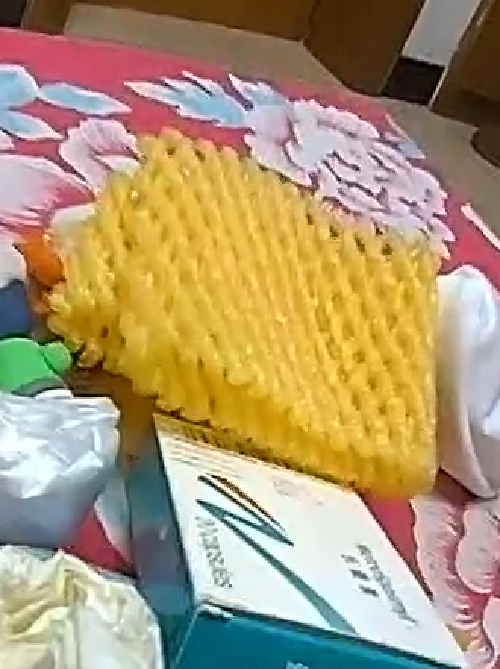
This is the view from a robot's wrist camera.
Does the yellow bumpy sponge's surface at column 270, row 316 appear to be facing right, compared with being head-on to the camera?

yes

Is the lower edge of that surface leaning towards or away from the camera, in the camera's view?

towards

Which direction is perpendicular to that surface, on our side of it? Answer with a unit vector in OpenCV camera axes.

x=0.48, y=-0.54, z=-0.69

